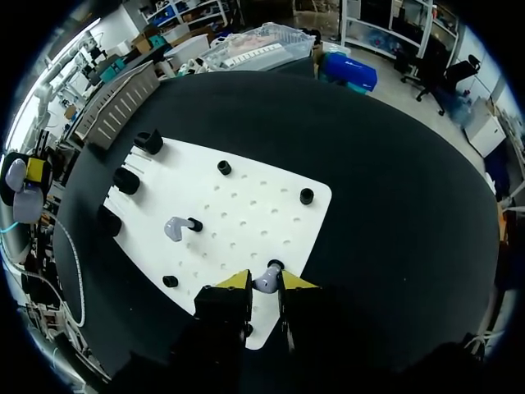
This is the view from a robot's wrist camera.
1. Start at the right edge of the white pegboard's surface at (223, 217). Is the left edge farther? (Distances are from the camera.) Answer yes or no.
Yes
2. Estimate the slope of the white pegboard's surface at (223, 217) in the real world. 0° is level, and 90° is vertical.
0 deg
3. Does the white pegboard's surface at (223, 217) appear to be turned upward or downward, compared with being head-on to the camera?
Up
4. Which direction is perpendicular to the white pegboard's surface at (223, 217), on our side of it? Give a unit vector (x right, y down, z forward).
x=-0.17, y=-0.35, z=-0.92
